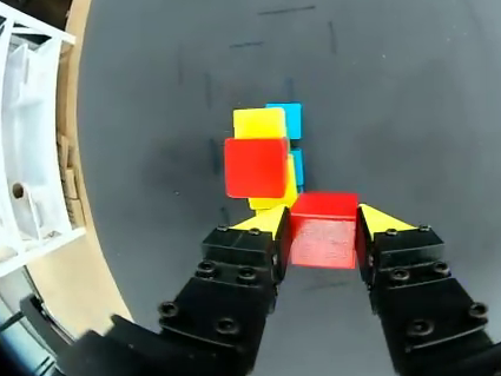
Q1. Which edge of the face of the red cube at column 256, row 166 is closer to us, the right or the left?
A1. The right edge

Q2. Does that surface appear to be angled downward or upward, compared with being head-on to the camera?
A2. Downward

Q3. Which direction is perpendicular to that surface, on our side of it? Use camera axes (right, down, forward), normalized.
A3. x=-0.17, y=0.24, z=-0.95

